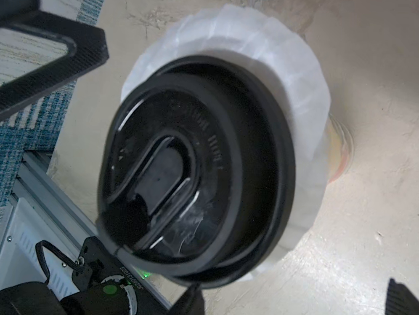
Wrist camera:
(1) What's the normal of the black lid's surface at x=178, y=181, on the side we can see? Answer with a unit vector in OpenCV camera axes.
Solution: [-0.61, -0.02, -0.80]
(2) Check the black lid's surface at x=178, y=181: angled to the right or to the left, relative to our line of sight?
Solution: Left
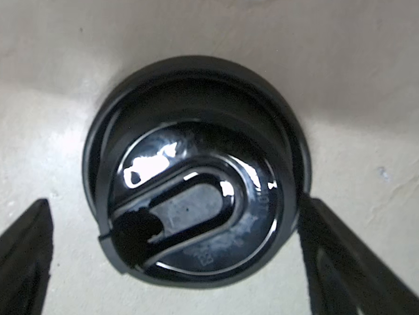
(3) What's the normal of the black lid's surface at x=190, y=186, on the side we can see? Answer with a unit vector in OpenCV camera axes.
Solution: [0.08, 0.47, -0.88]
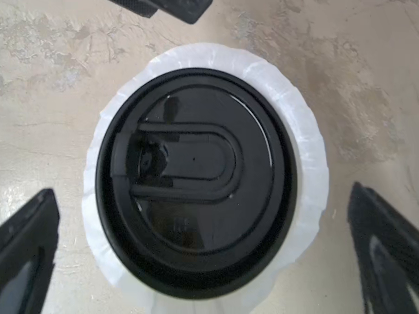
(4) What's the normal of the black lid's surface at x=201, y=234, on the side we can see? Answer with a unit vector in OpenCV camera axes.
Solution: [0.08, -0.17, -0.98]
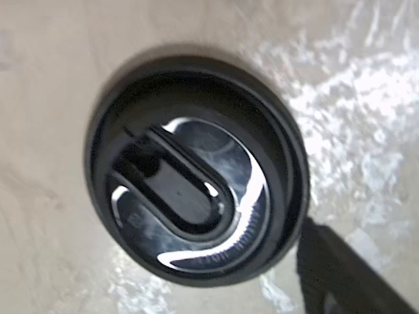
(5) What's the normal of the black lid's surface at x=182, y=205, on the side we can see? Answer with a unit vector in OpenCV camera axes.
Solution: [-0.06, 0.49, -0.87]
